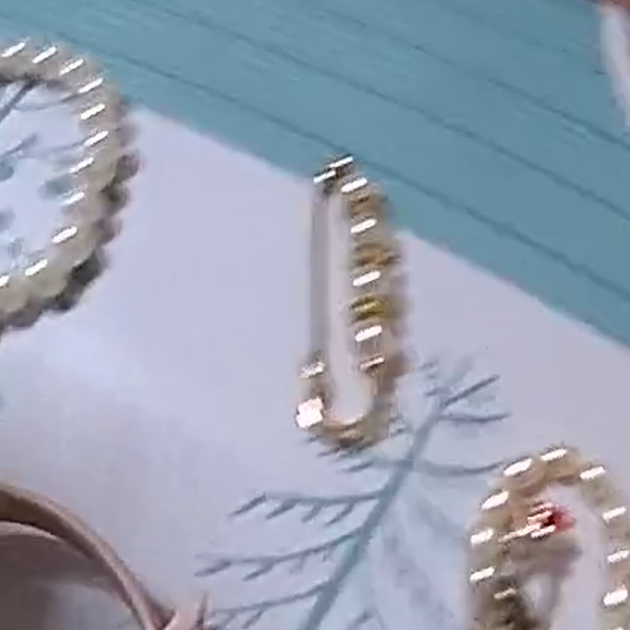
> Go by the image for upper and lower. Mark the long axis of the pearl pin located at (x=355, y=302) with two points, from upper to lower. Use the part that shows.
(x=351, y=156) and (x=355, y=449)
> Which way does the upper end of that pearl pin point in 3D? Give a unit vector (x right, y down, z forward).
[0.01, -0.87, 0.50]
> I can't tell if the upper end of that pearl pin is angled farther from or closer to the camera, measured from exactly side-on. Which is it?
Farther
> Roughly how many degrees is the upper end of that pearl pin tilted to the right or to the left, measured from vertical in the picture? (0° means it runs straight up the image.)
Left by 1 degree
